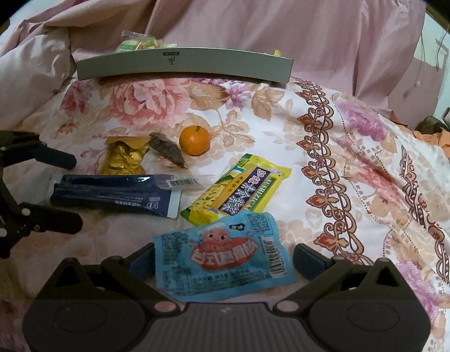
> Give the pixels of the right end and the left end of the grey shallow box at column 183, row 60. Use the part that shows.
column 291, row 73 and column 76, row 71
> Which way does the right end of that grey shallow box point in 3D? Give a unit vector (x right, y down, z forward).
(0.99, 0.12, -0.01)
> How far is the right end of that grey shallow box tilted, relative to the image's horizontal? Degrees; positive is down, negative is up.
0
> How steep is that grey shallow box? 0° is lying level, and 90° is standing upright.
1 deg
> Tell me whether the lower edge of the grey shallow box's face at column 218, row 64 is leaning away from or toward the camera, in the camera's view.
away
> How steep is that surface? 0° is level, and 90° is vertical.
89 deg
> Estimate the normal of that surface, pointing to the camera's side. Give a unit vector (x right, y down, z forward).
(-0.08, 0.67, -0.73)
